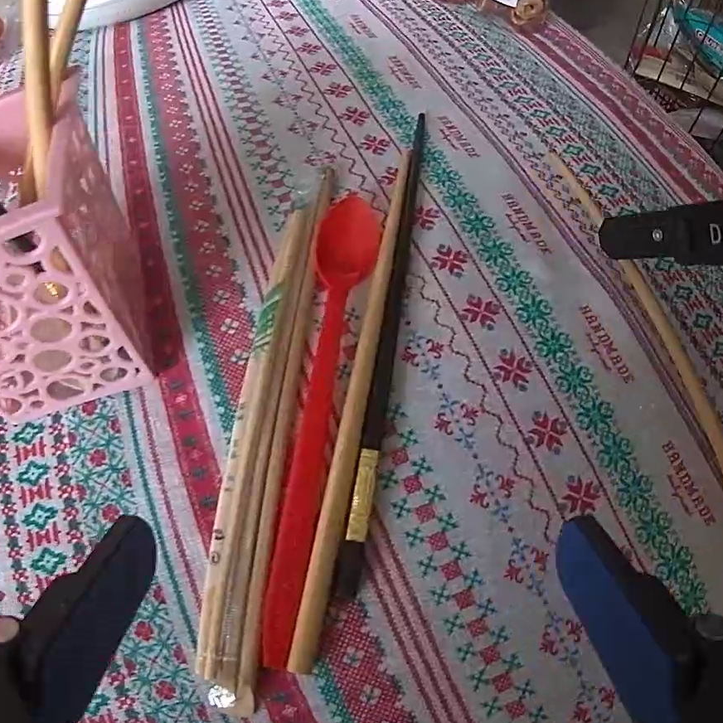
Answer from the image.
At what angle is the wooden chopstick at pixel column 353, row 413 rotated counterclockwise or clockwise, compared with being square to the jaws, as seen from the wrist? clockwise by 14 deg
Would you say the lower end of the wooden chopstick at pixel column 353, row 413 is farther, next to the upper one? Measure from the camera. no
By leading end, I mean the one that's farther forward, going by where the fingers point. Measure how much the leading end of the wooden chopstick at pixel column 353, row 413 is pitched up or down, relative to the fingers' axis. up by 48 deg
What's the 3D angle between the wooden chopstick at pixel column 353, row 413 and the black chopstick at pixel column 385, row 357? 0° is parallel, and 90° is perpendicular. 1 deg
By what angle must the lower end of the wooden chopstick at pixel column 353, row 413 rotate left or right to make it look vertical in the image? turn it right by 12 deg
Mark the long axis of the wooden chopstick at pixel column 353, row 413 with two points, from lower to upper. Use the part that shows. column 298, row 674 and column 406, row 151
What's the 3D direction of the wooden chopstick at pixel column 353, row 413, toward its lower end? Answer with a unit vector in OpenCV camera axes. (-0.18, 0.86, -0.47)
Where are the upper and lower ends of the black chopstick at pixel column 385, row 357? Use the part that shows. column 422, row 114 and column 344, row 601
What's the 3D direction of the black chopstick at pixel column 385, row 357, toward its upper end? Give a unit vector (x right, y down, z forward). (0.16, -0.86, 0.48)
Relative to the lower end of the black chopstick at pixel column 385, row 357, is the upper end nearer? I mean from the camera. no
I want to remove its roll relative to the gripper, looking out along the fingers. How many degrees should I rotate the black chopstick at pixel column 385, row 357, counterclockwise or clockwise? turn it counterclockwise by 13 deg
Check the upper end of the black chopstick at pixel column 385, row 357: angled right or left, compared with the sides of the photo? right
